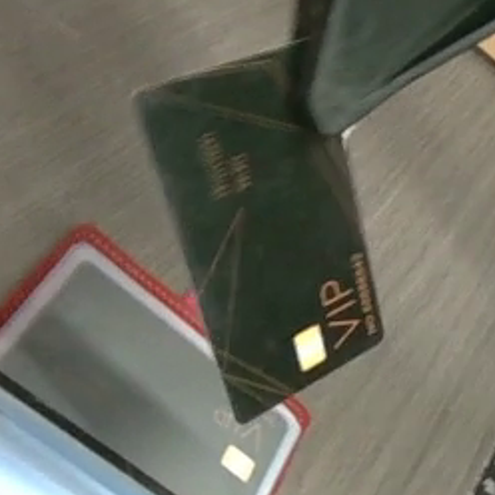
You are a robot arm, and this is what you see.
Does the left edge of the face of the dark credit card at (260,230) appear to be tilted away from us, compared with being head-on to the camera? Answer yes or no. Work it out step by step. Normal (right, down, forward): x=0.52, y=0.12, z=-0.85
Result: no
